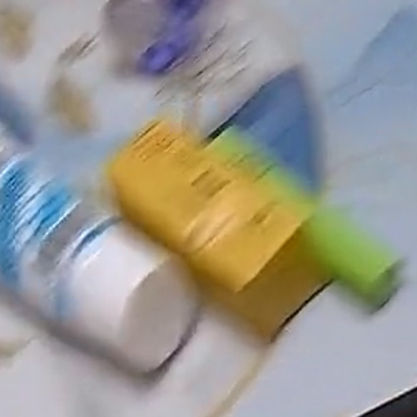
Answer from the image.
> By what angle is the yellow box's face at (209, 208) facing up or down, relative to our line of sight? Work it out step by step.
Normal (right, down, forward): (-0.22, -0.60, -0.77)
Result: Up by 38 degrees.
